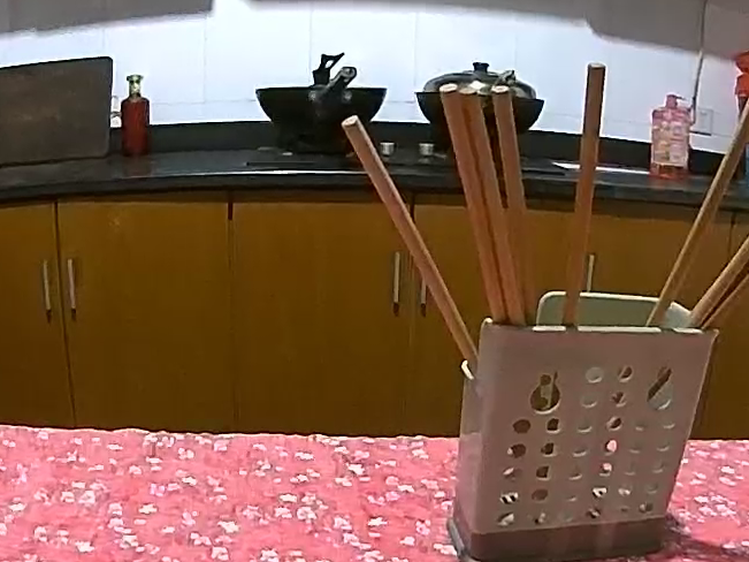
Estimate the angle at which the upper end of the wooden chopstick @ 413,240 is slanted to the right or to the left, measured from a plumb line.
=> 28° to the left
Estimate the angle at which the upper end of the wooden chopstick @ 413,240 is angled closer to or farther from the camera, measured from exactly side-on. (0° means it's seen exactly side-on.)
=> 34° closer to the camera
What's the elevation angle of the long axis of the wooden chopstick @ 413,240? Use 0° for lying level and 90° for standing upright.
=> 53°
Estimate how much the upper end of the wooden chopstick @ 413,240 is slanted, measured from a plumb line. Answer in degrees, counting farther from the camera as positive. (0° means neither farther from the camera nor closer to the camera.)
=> -28
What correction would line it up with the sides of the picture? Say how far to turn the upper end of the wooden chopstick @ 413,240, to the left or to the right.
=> turn it 28° to the right
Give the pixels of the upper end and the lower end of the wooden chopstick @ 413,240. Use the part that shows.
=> 348,118 and 476,365
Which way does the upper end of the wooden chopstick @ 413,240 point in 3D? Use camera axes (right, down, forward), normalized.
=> x=-0.42, y=-0.72, z=-0.56
